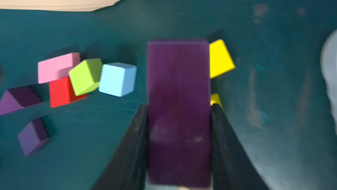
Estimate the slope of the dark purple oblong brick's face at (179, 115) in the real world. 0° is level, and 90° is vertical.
12 deg
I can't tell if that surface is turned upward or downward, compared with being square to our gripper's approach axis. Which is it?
Upward
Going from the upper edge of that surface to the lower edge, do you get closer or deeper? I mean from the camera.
Deeper
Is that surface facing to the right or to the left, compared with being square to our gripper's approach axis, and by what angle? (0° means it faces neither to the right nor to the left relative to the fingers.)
To the left by 7 deg
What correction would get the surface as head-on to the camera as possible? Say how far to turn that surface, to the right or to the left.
Turn it to the right by 5 deg
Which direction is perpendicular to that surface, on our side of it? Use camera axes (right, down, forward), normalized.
x=-0.13, y=0.28, z=-0.95
